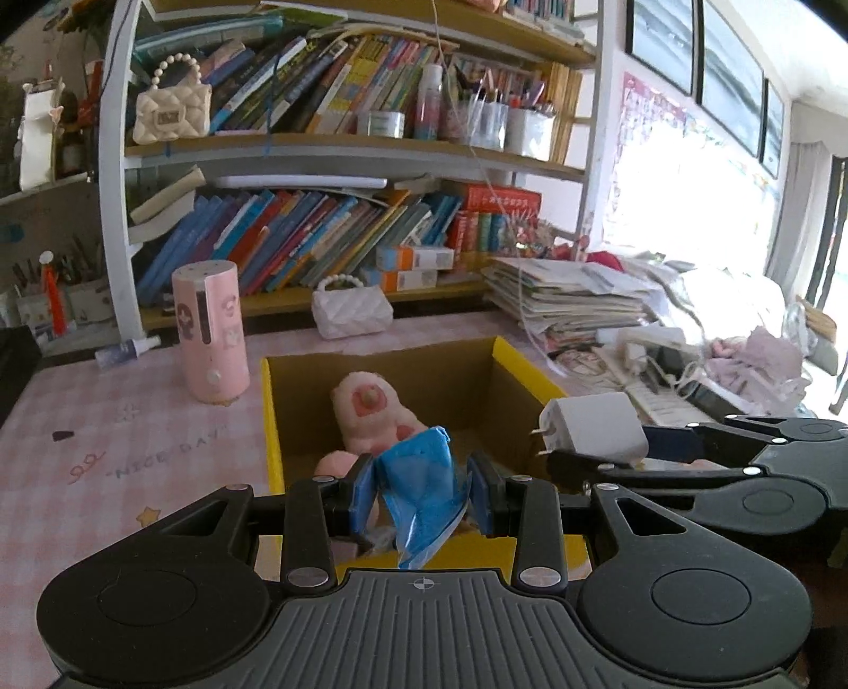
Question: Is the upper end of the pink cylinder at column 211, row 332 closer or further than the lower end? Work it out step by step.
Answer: Ends: upper column 208, row 260; lower column 219, row 404
Axis, lower to upper (right, down, forward): (0.15, -0.91, -0.40)
Result: closer

